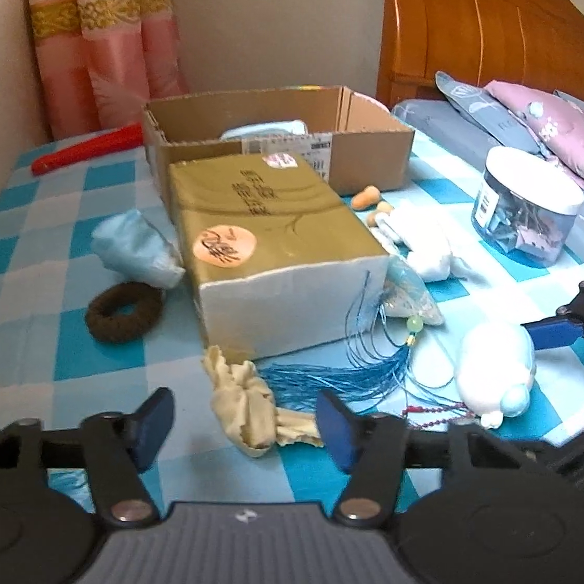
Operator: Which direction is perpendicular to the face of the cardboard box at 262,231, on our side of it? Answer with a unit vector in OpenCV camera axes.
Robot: (0.07, -0.71, -0.70)
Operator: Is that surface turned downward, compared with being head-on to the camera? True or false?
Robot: False.
